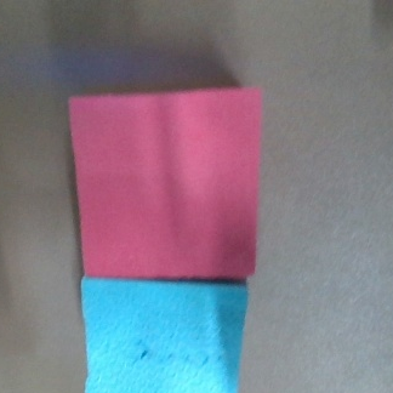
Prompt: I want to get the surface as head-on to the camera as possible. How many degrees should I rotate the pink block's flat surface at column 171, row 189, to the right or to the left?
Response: turn it 4 deg to the right

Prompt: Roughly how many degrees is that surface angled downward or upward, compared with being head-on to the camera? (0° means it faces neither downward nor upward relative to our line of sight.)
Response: 7 deg downward

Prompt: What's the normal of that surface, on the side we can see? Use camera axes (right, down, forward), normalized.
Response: (-0.03, 0.13, -0.99)

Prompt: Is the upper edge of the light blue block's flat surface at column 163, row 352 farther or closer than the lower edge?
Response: closer

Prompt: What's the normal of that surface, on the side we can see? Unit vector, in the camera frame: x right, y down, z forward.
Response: (-0.05, 0.15, -0.99)

